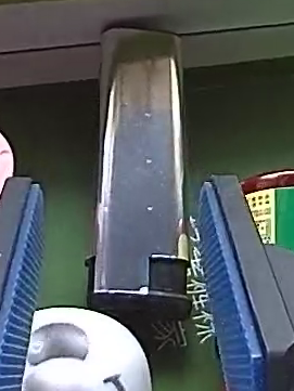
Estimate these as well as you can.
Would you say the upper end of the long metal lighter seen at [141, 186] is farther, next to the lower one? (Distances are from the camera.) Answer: Yes.
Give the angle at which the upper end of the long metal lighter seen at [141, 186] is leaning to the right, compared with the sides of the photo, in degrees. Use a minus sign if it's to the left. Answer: 2
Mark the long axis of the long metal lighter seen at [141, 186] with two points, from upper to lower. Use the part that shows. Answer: [145, 28] and [136, 343]
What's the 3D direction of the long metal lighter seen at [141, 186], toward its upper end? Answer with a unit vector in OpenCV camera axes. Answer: [0.02, -0.90, 0.44]
